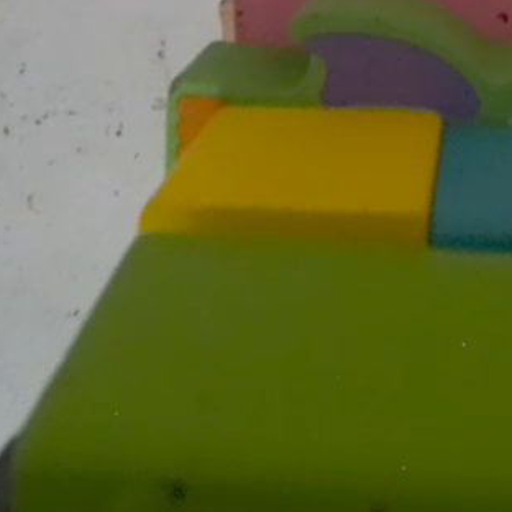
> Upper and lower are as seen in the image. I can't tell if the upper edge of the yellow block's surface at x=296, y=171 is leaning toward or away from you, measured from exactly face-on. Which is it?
Away.
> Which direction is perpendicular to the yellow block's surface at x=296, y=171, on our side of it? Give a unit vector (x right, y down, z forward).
(-0.07, -0.87, -0.49)
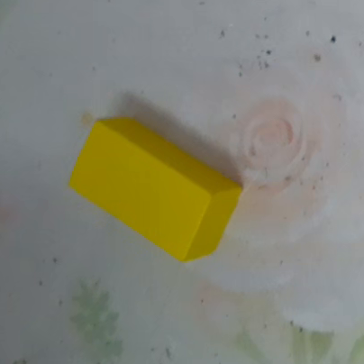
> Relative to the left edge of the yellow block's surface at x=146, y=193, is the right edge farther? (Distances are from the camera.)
No.
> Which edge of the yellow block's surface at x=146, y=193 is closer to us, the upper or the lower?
Upper.
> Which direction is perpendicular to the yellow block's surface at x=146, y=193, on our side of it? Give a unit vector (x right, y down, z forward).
(-0.73, 0.14, -0.67)
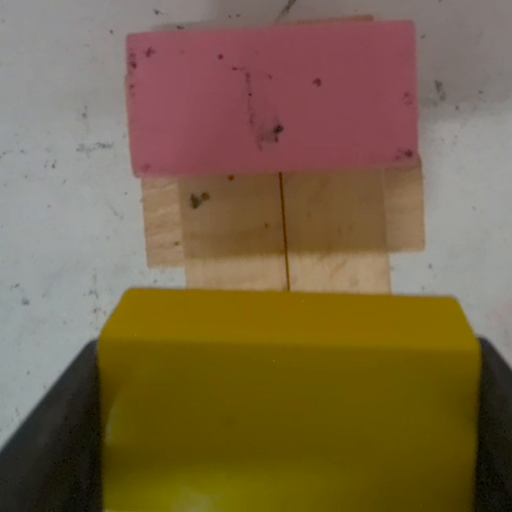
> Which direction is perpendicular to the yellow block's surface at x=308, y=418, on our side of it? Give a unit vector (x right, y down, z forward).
(-0.05, 0.24, -0.97)
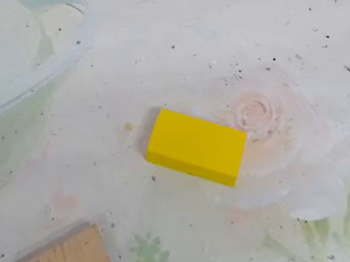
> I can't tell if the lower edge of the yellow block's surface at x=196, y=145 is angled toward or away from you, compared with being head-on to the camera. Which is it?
Toward.
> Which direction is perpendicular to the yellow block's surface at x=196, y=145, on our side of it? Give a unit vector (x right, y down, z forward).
(-0.01, -0.42, -0.91)
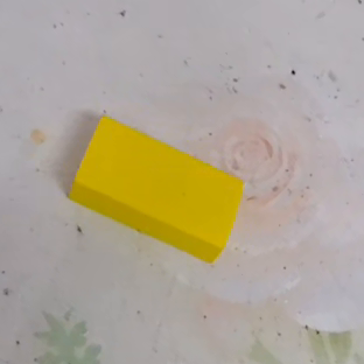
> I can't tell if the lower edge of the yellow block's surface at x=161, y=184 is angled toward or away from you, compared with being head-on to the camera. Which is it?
Toward.
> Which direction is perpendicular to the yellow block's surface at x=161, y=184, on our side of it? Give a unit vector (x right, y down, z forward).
(0.26, -0.43, -0.87)
